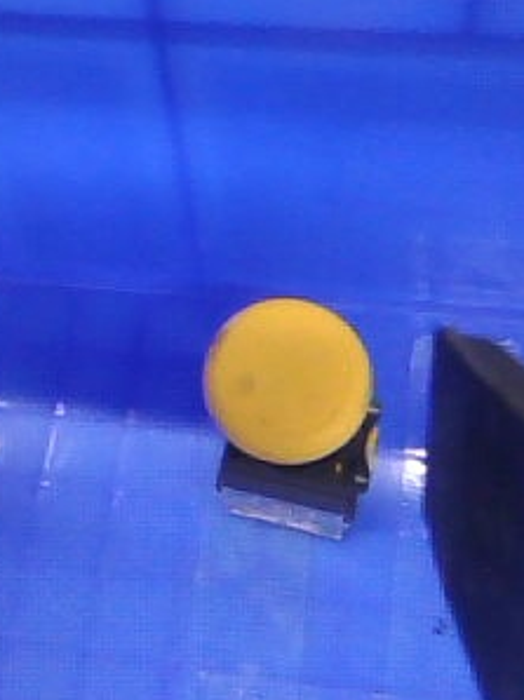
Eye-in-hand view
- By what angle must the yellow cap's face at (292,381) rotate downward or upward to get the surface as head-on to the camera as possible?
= turn it down by 14 degrees
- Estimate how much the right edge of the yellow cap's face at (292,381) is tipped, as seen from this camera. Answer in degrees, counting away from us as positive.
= -1
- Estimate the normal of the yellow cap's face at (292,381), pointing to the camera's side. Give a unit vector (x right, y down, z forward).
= (-0.05, -0.27, -0.96)
